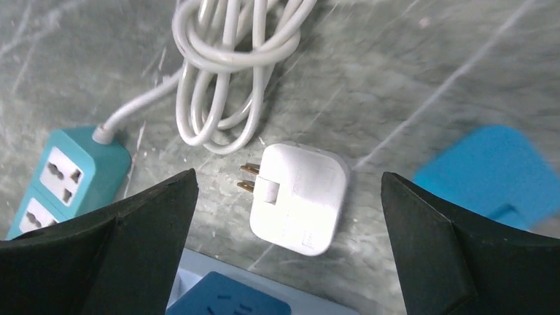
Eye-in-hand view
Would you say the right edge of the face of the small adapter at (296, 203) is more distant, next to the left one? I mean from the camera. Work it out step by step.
Normal (right, down, forward): x=-0.31, y=0.10, z=-0.95
Result: No.

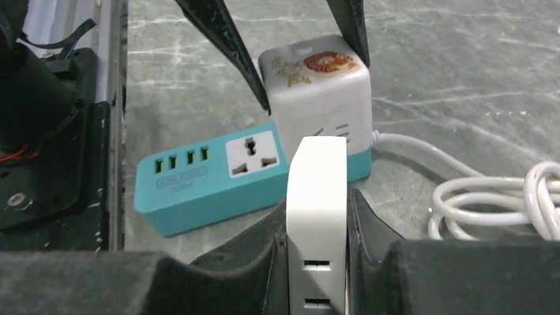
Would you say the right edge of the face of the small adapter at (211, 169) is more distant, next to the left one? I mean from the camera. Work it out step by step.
Normal (right, down, forward): x=-0.20, y=-0.58, z=-0.79
Result: No.

